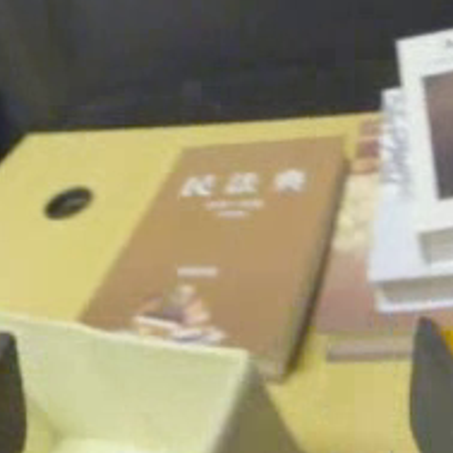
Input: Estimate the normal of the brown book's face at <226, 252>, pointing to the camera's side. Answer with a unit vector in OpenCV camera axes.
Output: (-0.32, -0.72, -0.61)
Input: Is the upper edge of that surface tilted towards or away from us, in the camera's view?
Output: Away
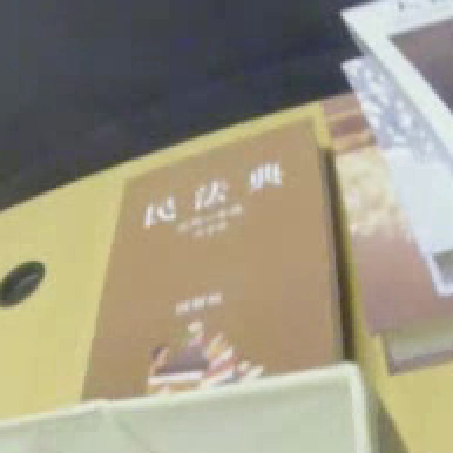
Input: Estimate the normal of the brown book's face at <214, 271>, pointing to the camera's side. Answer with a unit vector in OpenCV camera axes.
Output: (-0.46, -0.67, -0.58)
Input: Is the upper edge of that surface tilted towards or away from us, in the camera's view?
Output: Away
